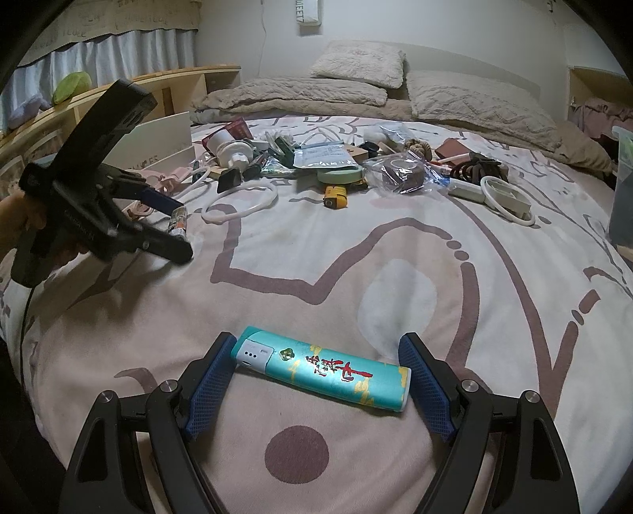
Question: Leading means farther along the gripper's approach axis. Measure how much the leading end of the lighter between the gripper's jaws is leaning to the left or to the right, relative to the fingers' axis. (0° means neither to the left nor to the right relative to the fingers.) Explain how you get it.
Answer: Ends: left (235, 339); right (409, 393)
Axis, right to left (right, down, forward): (-0.93, -0.19, 0.31)
Fingers: (0.01, -0.19, 0.98)
Result: to the left by 70 degrees

